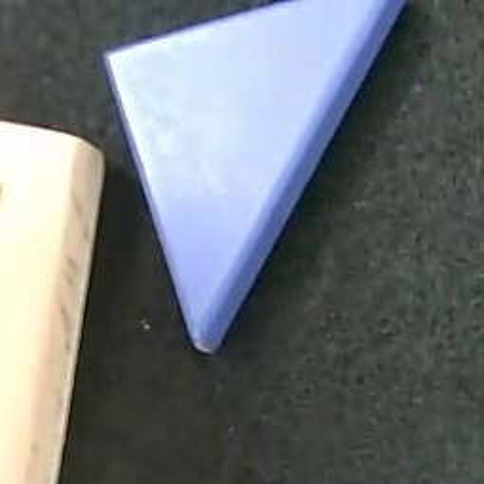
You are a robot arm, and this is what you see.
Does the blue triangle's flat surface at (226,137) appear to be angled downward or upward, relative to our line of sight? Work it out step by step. Normal (right, down, forward): (-0.29, -0.19, -0.94)
Result: up
